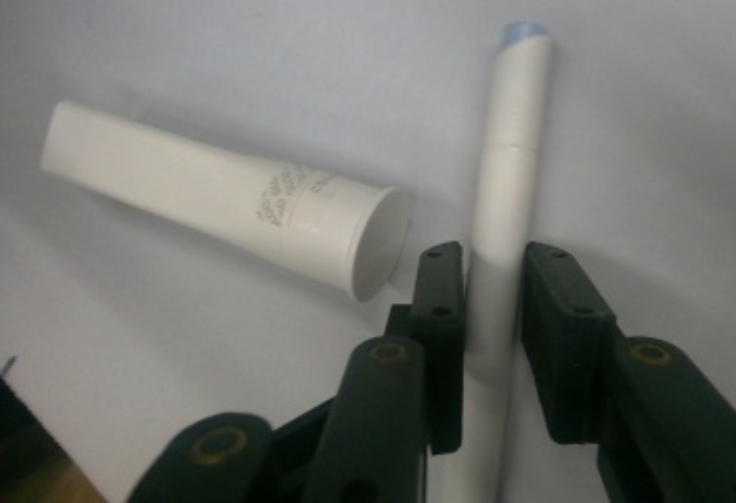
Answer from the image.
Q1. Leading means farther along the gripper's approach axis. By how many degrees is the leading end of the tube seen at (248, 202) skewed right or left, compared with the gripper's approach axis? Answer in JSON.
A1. {"direction": "left", "degrees": 72}

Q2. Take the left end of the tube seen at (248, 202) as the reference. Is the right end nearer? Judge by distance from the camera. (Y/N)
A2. Y

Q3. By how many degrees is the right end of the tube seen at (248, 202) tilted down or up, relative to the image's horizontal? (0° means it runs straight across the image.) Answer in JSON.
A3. {"direction": "down", "degrees": 19}

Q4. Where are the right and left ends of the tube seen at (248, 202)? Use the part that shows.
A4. (398, 253) and (47, 133)

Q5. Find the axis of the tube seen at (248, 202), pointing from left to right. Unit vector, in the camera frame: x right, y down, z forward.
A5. (0.88, 0.31, -0.36)

